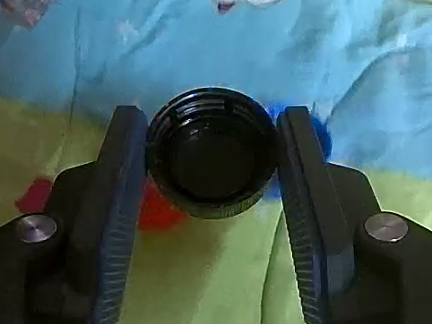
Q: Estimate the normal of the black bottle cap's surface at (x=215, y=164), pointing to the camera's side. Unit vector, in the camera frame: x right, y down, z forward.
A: (-0.11, -0.12, -0.99)
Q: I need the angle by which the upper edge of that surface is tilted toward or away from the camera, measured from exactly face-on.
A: away by 7°
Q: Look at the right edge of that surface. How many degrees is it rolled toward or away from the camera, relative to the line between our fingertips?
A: toward by 6°
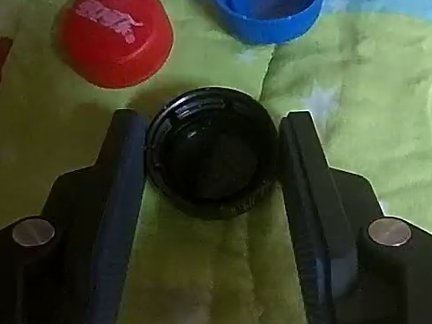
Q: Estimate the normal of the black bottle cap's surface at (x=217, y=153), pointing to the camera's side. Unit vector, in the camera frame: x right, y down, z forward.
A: (-0.09, 0.03, -1.00)
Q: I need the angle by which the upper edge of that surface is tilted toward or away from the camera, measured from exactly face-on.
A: toward by 1°
